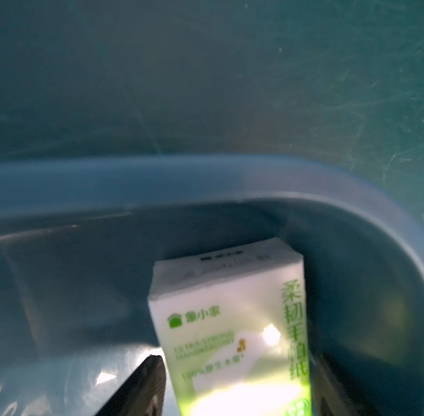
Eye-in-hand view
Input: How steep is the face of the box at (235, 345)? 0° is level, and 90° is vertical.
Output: 3 degrees
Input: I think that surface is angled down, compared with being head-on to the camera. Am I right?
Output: Yes
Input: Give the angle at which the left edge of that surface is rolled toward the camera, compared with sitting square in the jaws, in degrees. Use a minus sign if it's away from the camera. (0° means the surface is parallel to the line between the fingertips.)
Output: 14
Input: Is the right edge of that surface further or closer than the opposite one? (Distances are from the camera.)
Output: Further
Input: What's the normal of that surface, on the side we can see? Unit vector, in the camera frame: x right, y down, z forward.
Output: [0.12, 0.14, -0.98]
